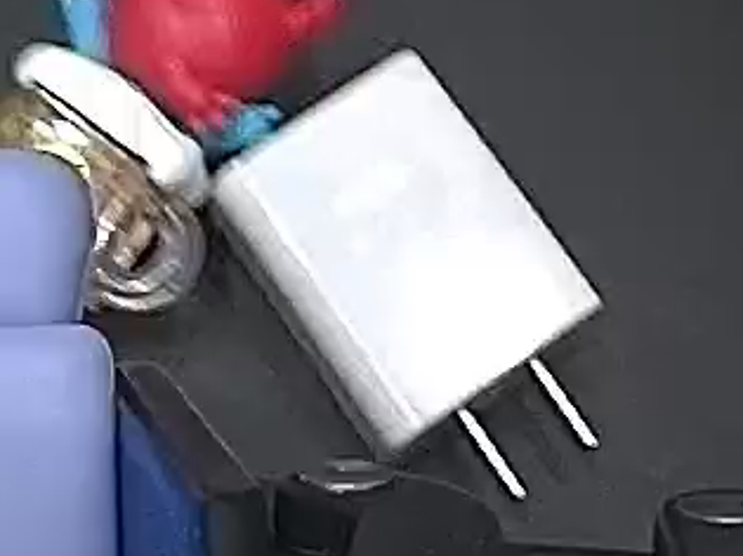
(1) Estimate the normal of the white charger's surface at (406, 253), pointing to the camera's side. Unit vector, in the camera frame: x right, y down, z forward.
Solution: x=0.09, y=-0.29, z=-0.95
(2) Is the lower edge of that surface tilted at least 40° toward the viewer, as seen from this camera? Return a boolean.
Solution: False
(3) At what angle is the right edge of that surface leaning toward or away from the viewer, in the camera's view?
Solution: Away from the viewer by 6°
